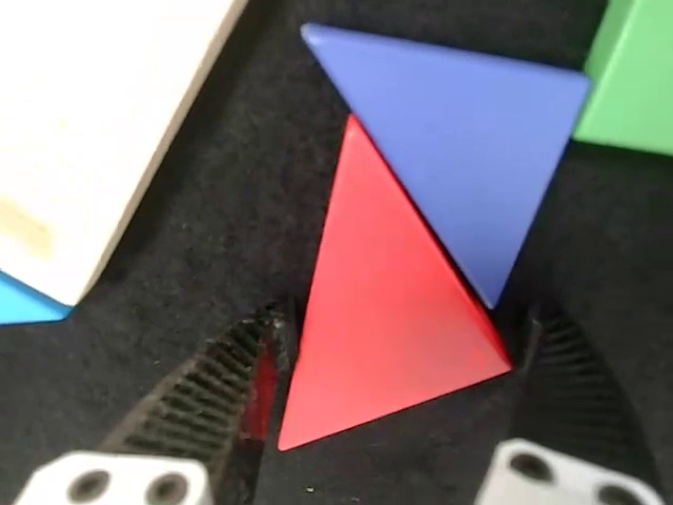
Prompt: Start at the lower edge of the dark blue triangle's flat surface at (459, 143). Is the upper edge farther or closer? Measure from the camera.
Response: closer

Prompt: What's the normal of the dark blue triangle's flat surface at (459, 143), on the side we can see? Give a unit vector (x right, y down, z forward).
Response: [-0.07, 0.53, -0.85]

